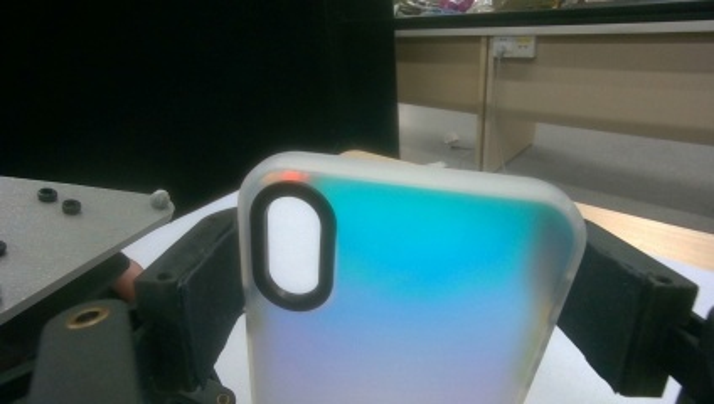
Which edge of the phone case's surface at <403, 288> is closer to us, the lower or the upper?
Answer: Upper
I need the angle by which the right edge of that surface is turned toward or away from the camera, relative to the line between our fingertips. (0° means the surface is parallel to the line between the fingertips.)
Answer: 4 degrees toward
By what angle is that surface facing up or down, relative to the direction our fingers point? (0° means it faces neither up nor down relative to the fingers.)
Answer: 5 degrees down
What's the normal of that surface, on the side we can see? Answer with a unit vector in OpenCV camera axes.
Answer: x=-0.07, y=0.38, z=-0.92
